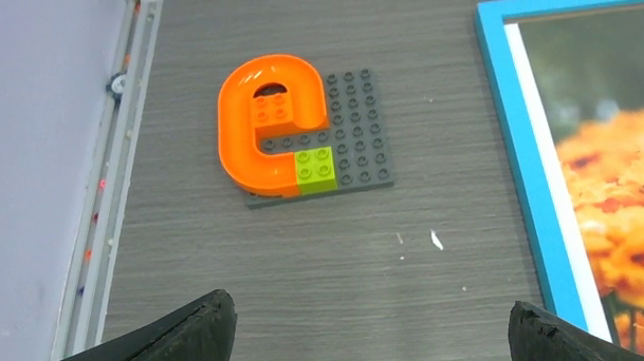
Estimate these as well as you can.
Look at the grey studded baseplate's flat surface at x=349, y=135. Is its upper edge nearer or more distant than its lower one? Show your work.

Normal (right, down, forward): [-0.14, -0.51, -0.85]
Result: More distant.

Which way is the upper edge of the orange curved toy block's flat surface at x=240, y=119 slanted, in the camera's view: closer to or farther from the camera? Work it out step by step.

Normal (right, down, forward): [-0.15, -0.50, -0.85]
Result: Farther.

